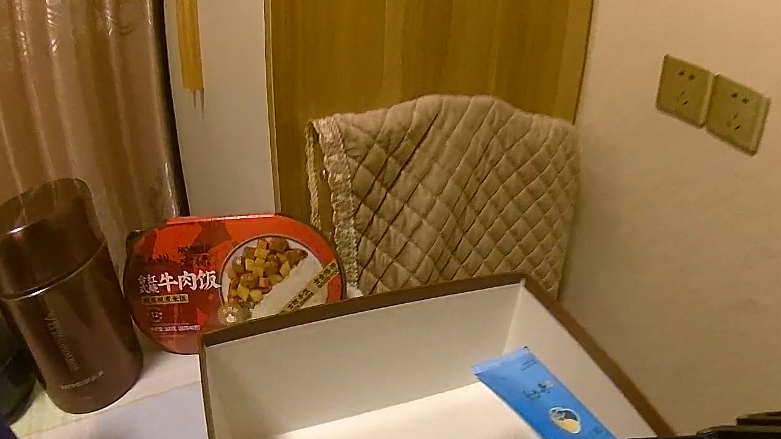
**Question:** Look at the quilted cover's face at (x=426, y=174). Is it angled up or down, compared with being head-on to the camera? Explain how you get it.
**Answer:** Normal (right, down, forward): [0.53, 0.26, -0.80]
Result: down

